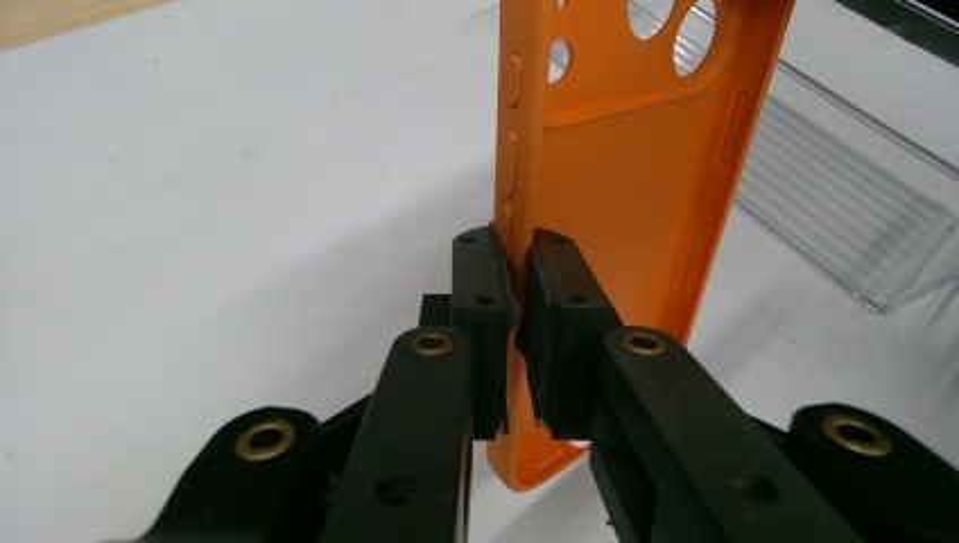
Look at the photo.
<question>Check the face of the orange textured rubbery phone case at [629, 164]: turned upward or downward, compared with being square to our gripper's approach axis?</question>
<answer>downward</answer>
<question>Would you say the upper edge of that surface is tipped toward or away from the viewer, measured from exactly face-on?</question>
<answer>toward the viewer</answer>
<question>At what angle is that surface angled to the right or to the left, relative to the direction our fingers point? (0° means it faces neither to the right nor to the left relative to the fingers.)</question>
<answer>31 degrees to the right</answer>
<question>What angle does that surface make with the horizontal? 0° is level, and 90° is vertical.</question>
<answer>68 degrees</answer>
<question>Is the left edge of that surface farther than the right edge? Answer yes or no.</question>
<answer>no</answer>
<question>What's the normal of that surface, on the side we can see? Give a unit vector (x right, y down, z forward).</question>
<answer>[0.49, 0.52, -0.70]</answer>
